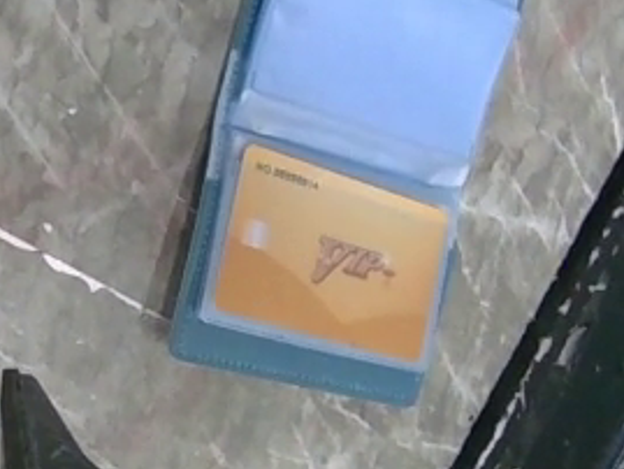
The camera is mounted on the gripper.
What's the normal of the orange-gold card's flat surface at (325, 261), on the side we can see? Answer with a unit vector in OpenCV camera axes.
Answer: (0.61, -0.02, -0.79)
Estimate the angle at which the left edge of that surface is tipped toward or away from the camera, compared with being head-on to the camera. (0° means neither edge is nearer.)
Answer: Toward the camera by 38°
